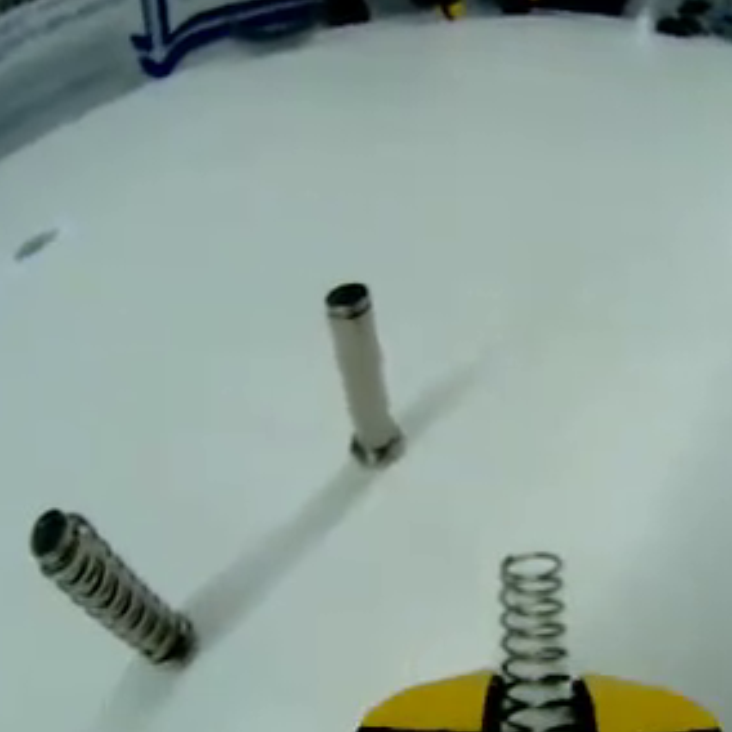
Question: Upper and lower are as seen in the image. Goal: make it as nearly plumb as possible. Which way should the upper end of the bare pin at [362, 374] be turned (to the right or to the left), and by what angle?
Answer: Turn it 1° to the right.

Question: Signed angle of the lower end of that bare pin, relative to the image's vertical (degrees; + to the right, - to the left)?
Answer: 13

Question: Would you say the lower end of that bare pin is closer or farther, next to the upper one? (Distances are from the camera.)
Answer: Farther.

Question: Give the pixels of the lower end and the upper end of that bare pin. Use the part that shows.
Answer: [383, 463] and [343, 284]

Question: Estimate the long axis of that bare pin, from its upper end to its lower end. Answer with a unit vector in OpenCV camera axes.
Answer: (0.16, 0.73, 0.66)

